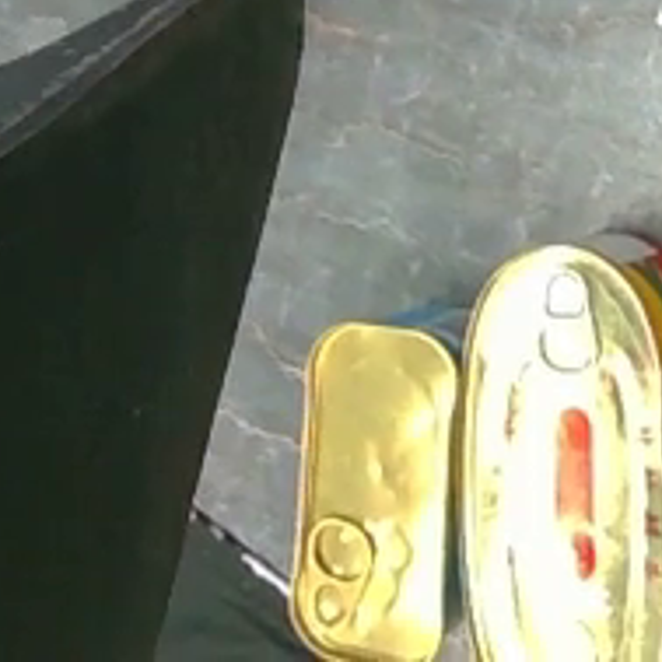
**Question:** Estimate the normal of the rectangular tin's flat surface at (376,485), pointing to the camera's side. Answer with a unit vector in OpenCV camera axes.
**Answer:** x=-0.57, y=0.16, z=-0.81

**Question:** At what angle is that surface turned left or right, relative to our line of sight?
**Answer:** 34 degrees left

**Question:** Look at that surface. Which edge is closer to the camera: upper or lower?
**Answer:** upper

